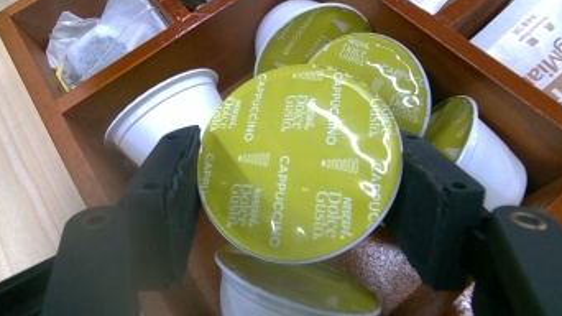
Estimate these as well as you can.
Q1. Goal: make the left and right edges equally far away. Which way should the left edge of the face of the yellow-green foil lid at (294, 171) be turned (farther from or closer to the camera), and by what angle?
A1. turn it 6° closer to the camera

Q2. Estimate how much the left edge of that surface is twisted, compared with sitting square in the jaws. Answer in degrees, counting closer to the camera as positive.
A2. -12

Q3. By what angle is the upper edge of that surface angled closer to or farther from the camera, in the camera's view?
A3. 12° farther

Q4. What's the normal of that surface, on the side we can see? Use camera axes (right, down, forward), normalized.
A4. (-0.14, -0.24, -0.96)

